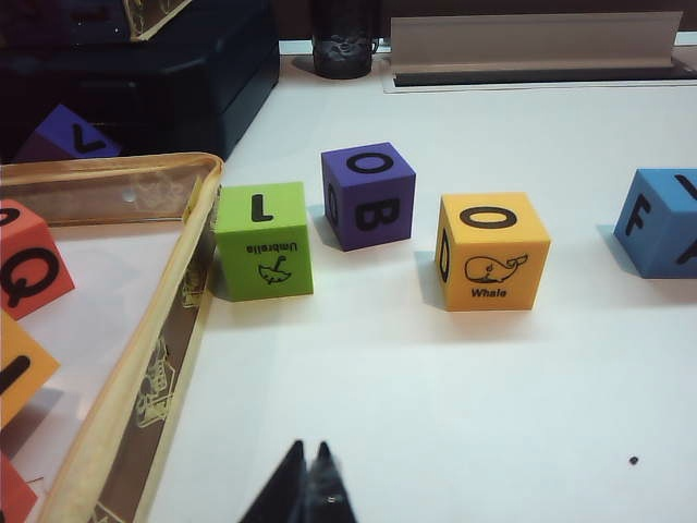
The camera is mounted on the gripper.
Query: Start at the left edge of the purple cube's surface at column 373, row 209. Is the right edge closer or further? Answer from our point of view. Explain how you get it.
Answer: Normal (right, down, forward): x=0.28, y=0.59, z=-0.76
Result: Further
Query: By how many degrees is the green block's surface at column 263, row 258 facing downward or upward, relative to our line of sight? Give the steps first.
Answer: Normal (right, down, forward): x=0.13, y=0.62, z=-0.77
Result: 38 deg downward
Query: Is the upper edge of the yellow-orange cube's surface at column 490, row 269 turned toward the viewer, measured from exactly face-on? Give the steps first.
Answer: Normal (right, down, forward): x=-0.07, y=0.62, z=-0.78
Result: Yes
